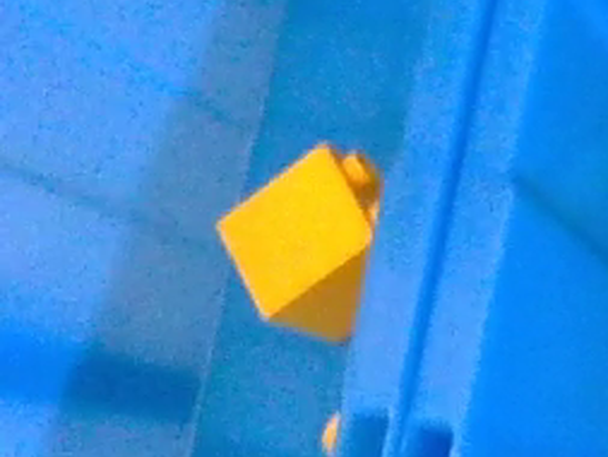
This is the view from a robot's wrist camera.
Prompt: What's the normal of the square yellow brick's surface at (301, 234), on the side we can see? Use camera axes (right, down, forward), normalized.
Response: (-0.58, -0.27, -0.77)

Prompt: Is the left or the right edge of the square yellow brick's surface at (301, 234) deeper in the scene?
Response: left

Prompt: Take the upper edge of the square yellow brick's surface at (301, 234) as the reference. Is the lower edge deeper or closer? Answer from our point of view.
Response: closer

